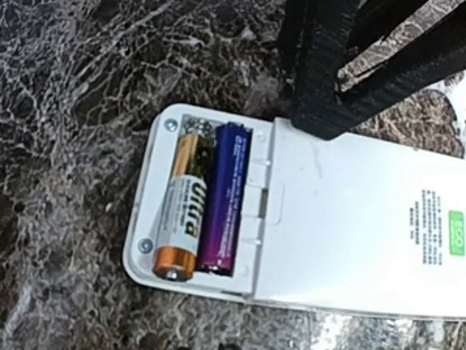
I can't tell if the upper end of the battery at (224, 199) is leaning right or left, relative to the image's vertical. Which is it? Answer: right
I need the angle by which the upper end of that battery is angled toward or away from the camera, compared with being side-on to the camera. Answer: away from the camera by 15°
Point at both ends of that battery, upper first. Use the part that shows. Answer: (236, 124) and (212, 273)
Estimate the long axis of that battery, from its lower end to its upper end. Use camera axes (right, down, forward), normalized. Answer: x=0.14, y=-0.94, z=0.30
